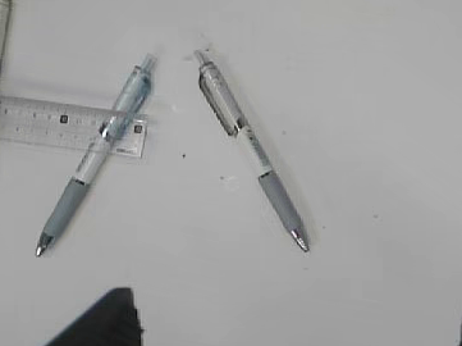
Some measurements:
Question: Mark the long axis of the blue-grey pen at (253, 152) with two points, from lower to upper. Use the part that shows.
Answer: (310, 250) and (194, 52)

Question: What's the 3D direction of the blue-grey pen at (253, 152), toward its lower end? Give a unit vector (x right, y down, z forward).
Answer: [0.49, 0.85, -0.21]

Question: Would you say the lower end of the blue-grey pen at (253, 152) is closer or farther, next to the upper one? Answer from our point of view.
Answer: closer

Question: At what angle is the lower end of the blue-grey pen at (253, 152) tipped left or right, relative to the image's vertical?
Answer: right by 30°

